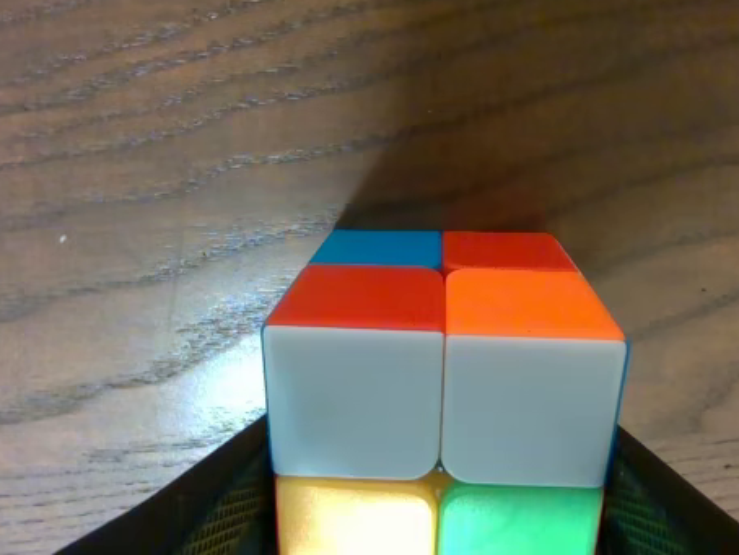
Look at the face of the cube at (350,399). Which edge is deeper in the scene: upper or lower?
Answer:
Lower.
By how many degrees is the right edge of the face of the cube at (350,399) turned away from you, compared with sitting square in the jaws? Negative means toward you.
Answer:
-1
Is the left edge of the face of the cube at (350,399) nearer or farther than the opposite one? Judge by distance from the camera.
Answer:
Farther.
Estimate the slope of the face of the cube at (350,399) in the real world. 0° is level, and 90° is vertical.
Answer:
3°.
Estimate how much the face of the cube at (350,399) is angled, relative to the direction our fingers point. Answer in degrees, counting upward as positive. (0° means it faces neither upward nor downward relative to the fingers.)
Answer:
9
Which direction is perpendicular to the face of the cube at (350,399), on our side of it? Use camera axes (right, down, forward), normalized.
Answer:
[-0.14, 0.30, -0.94]
